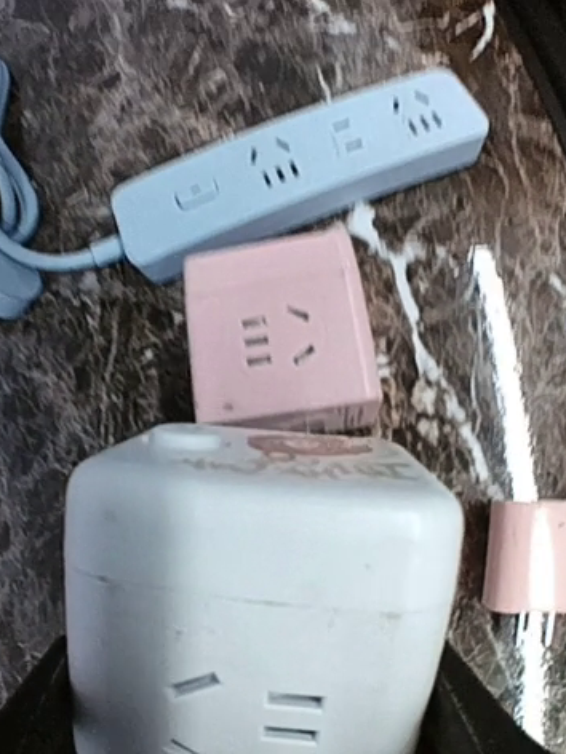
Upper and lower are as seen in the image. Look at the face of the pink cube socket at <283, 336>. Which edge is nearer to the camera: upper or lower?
lower
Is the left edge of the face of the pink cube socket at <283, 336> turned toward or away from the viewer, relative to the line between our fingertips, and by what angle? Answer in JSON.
{"direction": "away", "degrees": 10}
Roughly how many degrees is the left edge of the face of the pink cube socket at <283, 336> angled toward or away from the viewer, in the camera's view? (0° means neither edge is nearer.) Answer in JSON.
{"direction": "away", "degrees": 7}
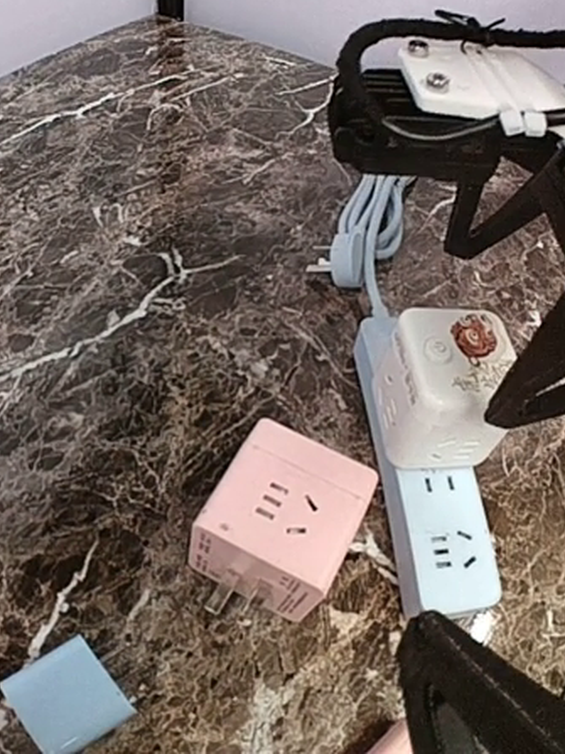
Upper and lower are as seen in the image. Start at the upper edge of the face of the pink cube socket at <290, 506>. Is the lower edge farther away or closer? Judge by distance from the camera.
closer
